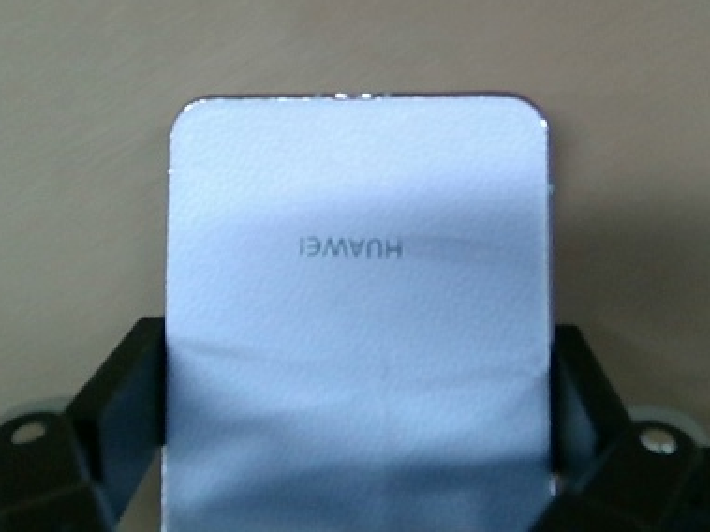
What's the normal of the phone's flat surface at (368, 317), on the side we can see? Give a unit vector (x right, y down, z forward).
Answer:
x=-0.13, y=0.11, z=-0.99
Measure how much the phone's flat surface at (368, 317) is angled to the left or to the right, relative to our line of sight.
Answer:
to the left by 7 degrees
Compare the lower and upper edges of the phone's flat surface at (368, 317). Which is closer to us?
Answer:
the upper edge
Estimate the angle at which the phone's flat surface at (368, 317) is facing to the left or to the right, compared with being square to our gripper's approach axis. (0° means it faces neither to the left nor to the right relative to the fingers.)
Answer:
to the left by 3 degrees
